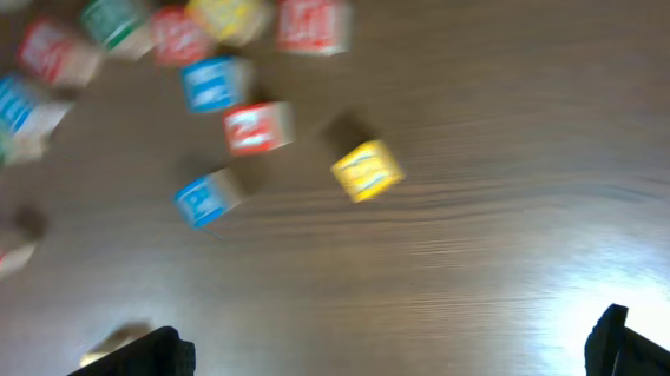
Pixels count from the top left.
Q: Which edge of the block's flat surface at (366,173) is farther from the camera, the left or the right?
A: left
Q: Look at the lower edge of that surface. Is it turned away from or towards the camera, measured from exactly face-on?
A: away
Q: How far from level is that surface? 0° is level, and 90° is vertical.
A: 1°
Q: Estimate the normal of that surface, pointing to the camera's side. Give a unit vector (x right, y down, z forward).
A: x=-0.25, y=0.25, z=-0.94
